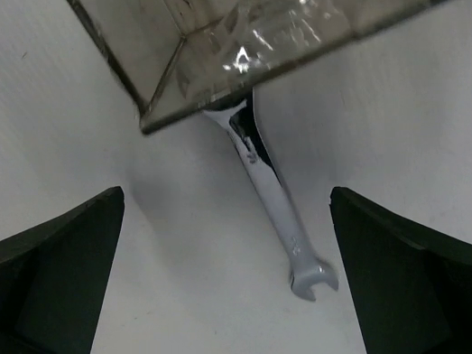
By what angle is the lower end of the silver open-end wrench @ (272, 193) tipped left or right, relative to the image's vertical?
25 deg right
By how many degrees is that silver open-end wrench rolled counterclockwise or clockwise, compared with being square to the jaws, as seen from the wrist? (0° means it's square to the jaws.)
23 deg counterclockwise
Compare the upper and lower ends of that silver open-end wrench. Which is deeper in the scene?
the lower end
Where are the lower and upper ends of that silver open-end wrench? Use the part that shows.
(320, 297) and (228, 99)
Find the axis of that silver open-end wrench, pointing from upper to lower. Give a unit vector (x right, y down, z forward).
x=0.38, y=0.73, z=0.56
